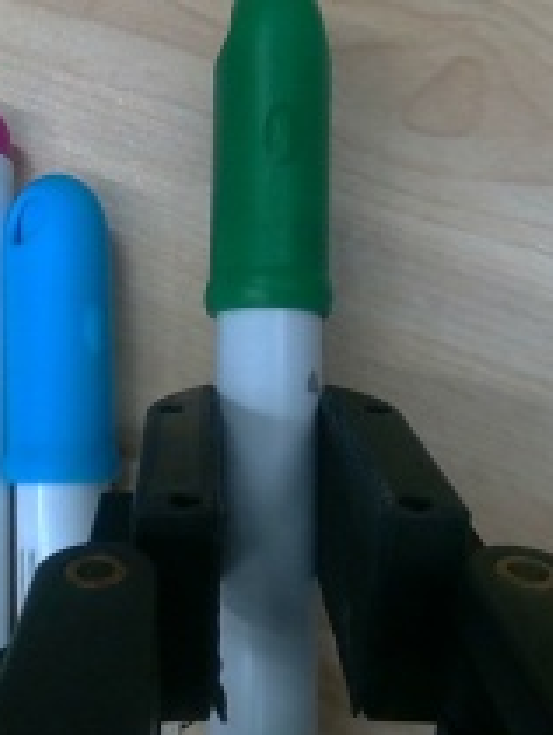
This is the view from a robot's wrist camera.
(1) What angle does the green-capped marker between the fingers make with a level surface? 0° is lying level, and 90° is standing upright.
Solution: 2°
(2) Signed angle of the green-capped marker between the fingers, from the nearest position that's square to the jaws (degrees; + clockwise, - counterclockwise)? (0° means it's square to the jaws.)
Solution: 2
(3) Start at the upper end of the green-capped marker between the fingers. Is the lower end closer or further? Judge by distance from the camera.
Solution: closer
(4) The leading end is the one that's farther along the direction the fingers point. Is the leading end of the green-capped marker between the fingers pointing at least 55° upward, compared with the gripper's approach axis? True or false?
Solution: true
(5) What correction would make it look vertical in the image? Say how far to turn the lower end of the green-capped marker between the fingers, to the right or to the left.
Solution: turn it right by 2°
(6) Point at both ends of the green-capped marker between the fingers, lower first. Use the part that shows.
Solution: x=269, y=315 and x=279, y=1
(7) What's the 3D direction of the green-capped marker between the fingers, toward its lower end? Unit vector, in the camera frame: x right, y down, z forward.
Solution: x=-0.03, y=1.00, z=-0.09
